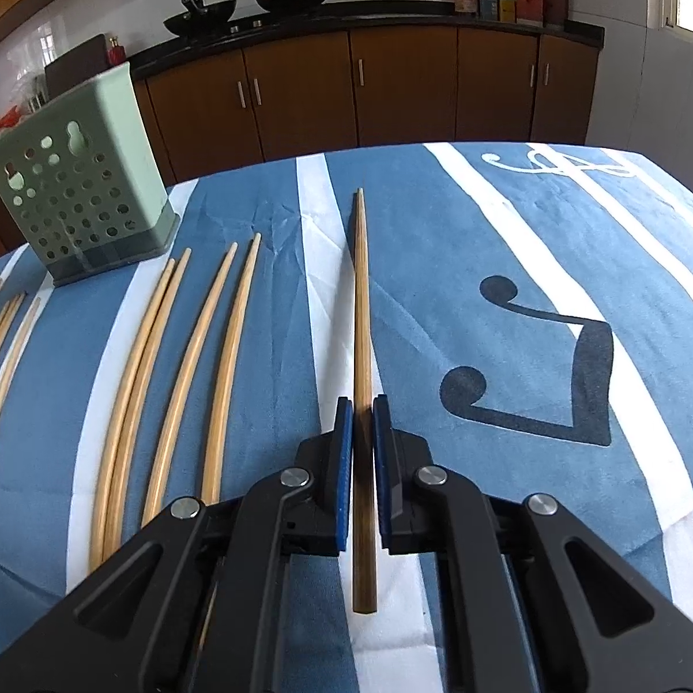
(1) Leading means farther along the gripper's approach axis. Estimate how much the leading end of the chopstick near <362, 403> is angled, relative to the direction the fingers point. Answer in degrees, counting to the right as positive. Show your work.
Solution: Ends: upper <359, 188>; lower <366, 614>
Axis, lower to upper (right, down, forward): x=0.02, y=-0.77, z=0.64
Fingers: x=0.04, y=-0.33, z=0.94
Result: -1
